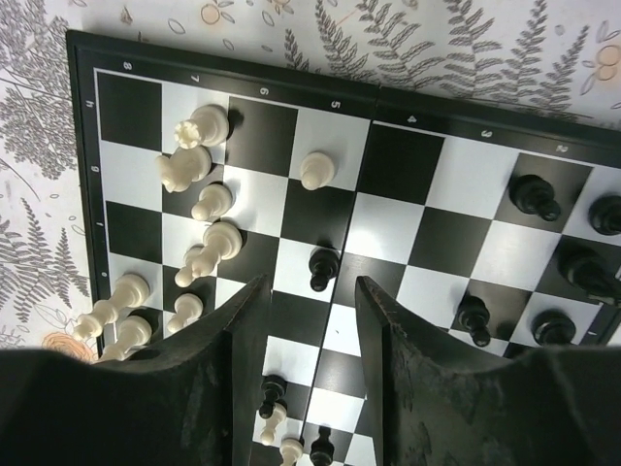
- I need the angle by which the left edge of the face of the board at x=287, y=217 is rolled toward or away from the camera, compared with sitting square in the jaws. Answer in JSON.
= {"direction": "away", "degrees": 8}
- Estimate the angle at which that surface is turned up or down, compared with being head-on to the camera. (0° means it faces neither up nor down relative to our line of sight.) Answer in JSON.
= {"direction": "down", "degrees": 21}
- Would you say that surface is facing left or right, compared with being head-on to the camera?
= left
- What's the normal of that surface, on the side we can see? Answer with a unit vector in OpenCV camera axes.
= x=-0.15, y=0.39, z=-0.91
